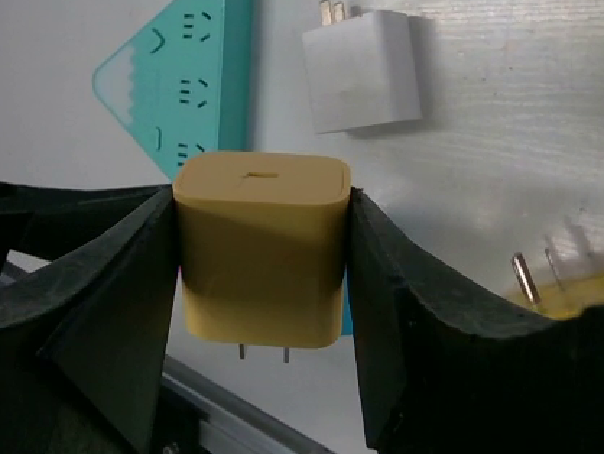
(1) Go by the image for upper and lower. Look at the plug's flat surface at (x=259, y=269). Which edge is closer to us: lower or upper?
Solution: Upper.
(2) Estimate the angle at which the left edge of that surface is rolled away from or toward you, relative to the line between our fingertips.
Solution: 6 deg away.
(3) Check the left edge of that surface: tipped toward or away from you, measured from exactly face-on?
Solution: Away.
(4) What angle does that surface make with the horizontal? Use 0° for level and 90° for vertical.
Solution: 38 deg.
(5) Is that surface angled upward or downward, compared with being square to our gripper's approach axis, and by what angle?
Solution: 29 deg up.
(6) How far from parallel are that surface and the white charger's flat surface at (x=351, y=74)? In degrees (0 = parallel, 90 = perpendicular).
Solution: 37 deg.
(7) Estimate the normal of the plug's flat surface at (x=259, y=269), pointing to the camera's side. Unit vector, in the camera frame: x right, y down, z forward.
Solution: (-0.08, 0.51, -0.86)
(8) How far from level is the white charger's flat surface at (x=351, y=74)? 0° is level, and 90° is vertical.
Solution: 1 deg.
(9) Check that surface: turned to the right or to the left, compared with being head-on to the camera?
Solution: Left.
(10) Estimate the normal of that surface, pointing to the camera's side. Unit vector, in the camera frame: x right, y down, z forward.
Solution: (-0.62, 0.18, -0.76)
